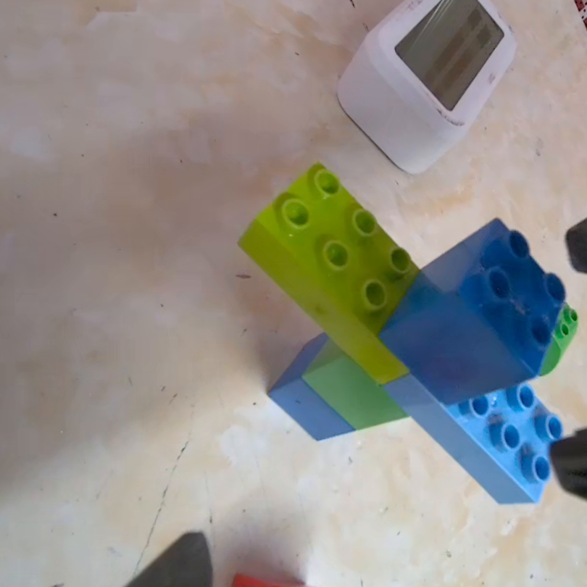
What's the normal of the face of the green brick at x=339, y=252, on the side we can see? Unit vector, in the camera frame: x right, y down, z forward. (0.18, -0.22, -0.96)
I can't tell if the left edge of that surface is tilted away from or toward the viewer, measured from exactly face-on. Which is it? toward
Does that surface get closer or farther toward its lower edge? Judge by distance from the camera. closer
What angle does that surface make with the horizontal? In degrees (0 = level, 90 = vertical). 14°
